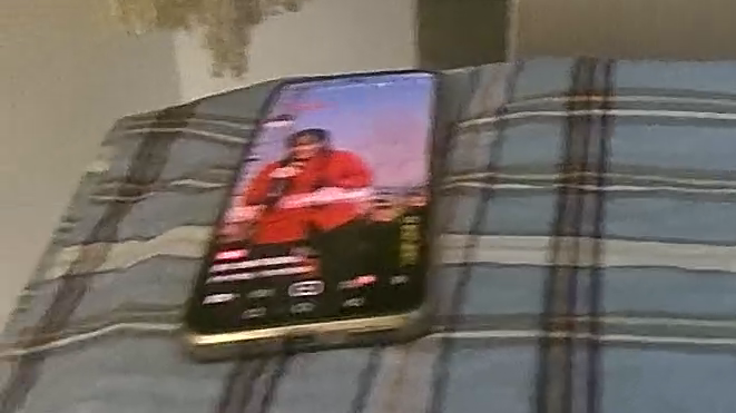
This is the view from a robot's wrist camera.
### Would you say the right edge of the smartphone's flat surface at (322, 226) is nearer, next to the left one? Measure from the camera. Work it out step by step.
Normal (right, down, forward): (-0.13, -0.84, -0.52)
Result: yep

